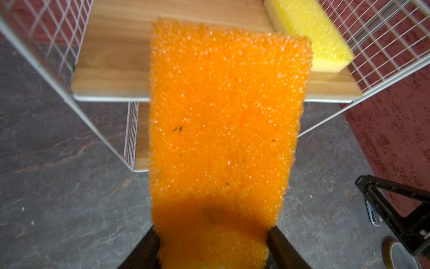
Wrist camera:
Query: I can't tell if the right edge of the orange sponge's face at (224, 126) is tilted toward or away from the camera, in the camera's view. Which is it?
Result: away from the camera
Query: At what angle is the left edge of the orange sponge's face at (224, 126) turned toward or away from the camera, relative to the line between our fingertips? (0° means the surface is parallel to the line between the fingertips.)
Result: toward the camera by 4°
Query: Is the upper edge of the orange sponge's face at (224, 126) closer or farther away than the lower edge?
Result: closer
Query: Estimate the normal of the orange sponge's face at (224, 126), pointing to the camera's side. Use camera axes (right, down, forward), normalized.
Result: x=0.09, y=0.20, z=-0.98
